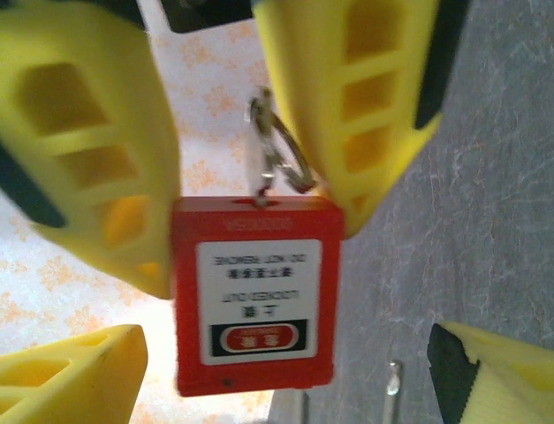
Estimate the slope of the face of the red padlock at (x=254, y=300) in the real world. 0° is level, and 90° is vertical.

89 degrees.

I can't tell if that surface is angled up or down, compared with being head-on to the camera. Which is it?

Down.

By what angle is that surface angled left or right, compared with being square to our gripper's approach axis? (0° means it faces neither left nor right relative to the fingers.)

Right by 10 degrees.

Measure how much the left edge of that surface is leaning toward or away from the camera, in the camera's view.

Toward the camera by 6 degrees.

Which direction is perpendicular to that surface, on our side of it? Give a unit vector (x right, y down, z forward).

x=0.15, y=0.22, z=-0.96

